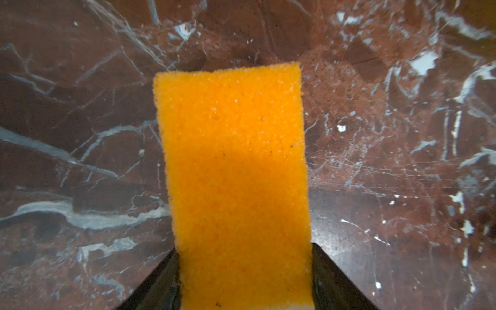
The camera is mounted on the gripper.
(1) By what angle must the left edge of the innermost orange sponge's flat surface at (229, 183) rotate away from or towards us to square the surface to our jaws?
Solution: turn it 5 degrees away from us
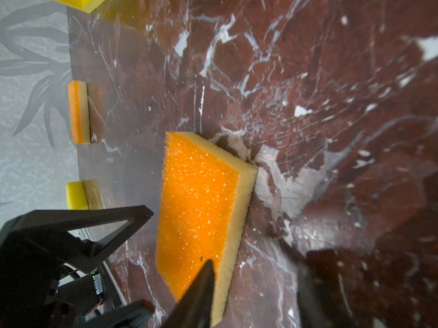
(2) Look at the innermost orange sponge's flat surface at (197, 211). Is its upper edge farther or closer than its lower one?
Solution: closer
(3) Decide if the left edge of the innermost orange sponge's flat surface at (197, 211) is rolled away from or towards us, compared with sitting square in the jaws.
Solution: away
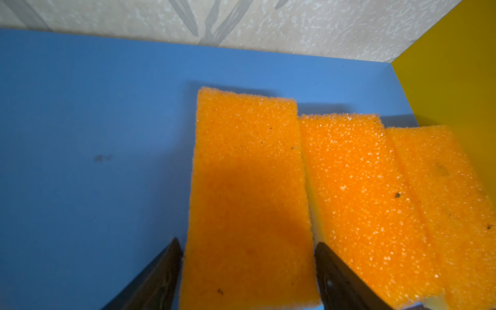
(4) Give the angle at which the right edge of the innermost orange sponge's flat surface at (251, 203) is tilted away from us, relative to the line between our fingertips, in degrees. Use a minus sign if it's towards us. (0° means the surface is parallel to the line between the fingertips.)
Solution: 11
